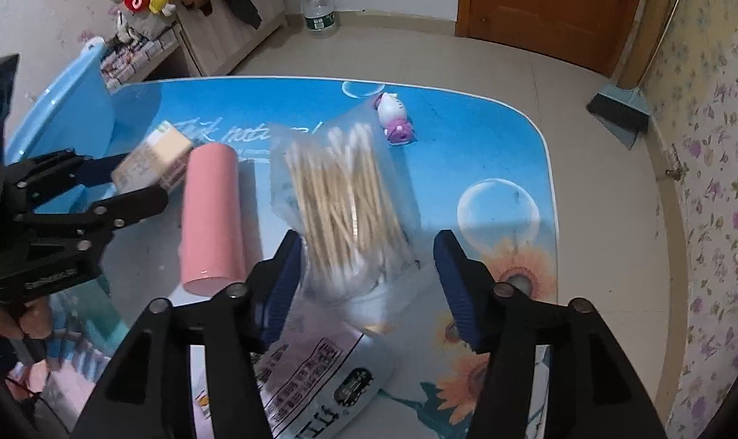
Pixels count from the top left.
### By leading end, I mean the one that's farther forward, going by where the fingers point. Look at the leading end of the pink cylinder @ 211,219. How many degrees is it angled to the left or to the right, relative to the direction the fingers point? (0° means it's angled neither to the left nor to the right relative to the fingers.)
21° to the left.

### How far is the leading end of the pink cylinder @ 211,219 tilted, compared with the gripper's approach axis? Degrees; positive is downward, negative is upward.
-33

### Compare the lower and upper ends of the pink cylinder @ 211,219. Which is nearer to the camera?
The lower end.

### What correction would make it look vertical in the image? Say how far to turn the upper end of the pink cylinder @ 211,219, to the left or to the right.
Turn it 1° to the left.

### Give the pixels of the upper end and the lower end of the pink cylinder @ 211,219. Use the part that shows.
216,142 and 214,296

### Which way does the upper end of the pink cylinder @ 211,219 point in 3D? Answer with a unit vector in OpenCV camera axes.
x=-0.31, y=-0.82, z=0.48

